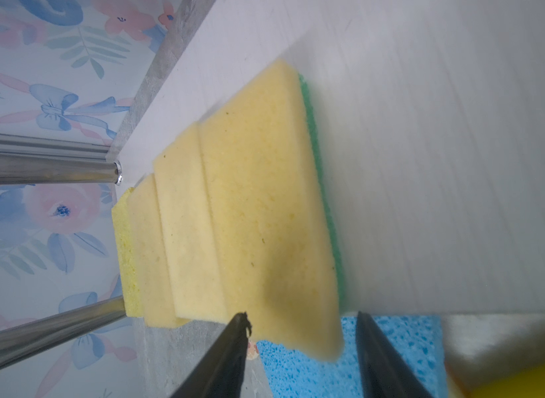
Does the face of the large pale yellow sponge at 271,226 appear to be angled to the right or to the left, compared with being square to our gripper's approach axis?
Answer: Left.
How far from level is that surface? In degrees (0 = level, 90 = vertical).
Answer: 1°.
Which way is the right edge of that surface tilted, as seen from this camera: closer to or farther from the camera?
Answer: Closer.
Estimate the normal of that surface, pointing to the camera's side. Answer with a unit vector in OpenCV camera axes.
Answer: x=-0.71, y=0.05, z=-0.70
